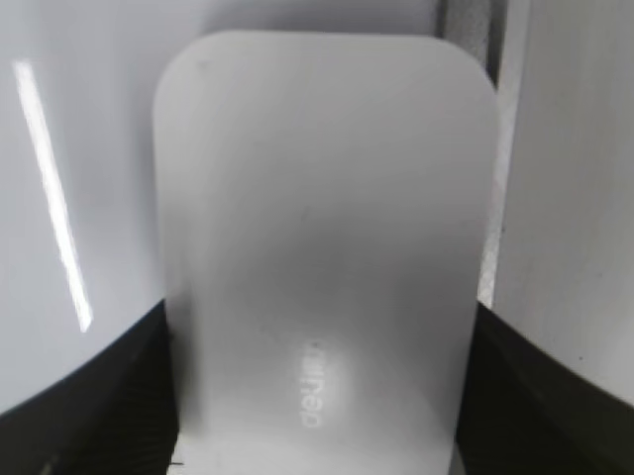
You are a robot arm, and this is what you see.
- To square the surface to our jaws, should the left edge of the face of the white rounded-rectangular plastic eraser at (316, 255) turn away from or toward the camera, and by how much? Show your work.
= Normal (right, down, forward): (-0.03, 0.33, -0.94)
Line between the fingertips: (1.00, -0.01, 0.02)
Result: turn it toward the camera by 3 degrees
